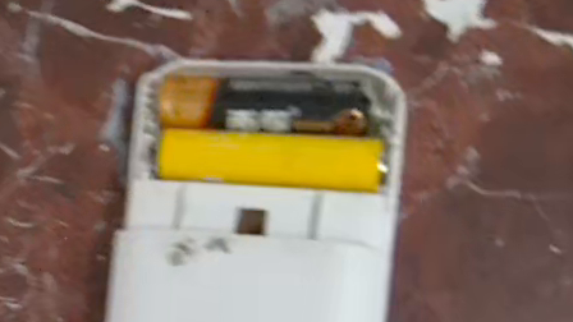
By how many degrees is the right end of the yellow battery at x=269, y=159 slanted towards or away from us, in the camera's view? towards by 3°
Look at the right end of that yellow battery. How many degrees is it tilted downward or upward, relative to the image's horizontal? down by 4°
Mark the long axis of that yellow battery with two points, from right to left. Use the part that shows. x=385, y=167 and x=158, y=152
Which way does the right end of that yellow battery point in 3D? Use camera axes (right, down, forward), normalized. [1.00, 0.08, -0.03]
